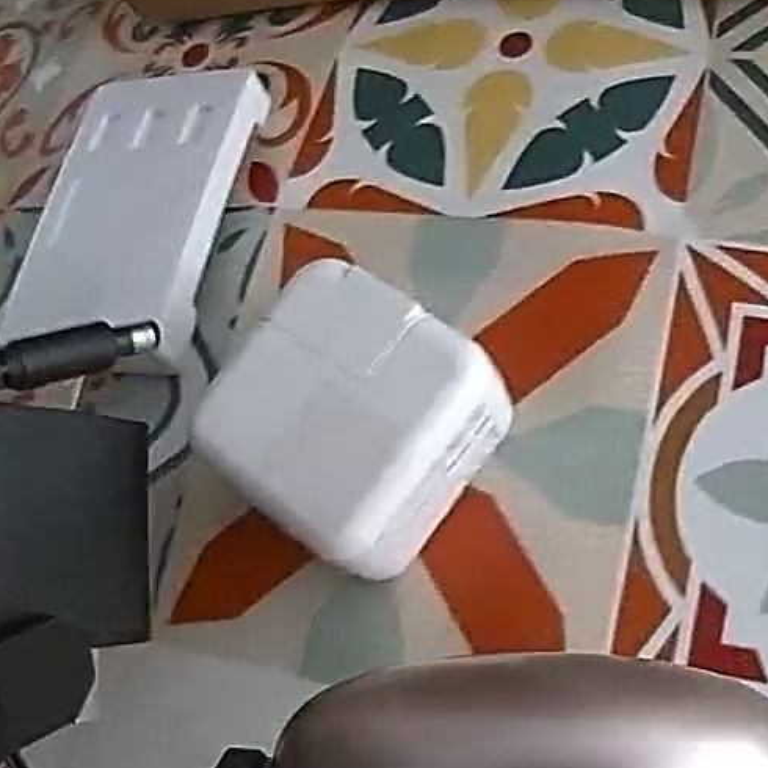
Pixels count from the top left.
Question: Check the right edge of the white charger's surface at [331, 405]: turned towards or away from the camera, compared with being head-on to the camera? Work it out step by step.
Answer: Normal (right, down, forward): (-0.29, -0.34, -0.90)
Result: towards the camera

